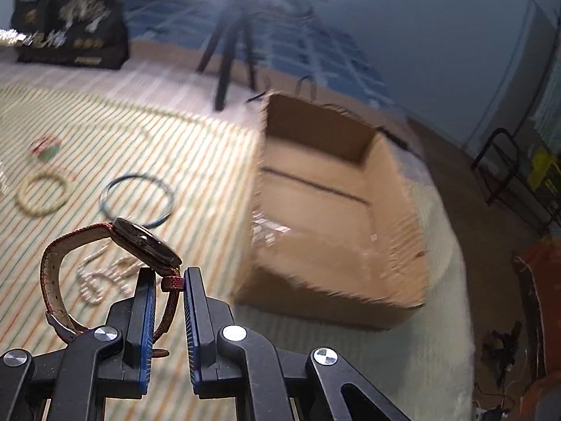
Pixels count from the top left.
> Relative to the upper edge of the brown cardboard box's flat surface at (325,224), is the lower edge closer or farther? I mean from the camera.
closer
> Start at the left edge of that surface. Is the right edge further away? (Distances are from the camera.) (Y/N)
Y
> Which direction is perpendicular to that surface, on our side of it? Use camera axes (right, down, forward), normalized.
[0.35, -0.64, -0.68]
